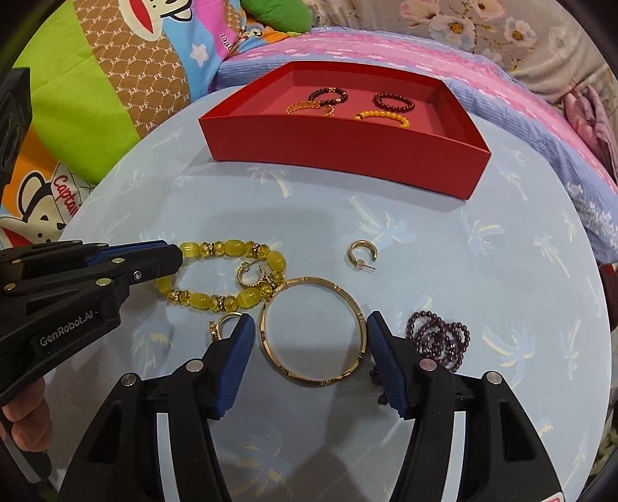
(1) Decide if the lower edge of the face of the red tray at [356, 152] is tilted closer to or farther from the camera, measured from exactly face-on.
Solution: Farther
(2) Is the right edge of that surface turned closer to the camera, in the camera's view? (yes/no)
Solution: Yes
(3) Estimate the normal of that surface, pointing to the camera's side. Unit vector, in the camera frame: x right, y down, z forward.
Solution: [-0.27, 0.82, -0.50]
